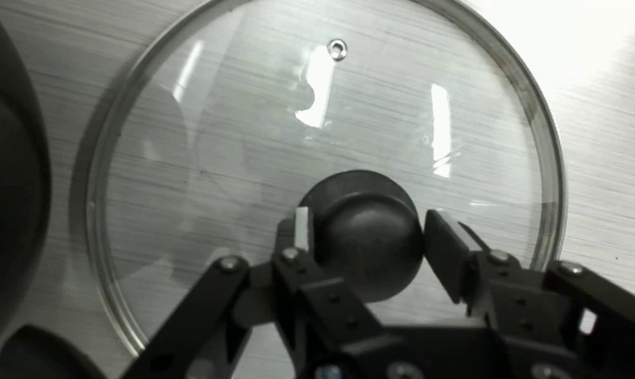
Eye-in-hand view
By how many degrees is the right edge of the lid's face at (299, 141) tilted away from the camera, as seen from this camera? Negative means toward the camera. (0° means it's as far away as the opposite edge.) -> 6
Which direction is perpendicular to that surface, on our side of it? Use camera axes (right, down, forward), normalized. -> x=0.15, y=0.16, z=-0.97
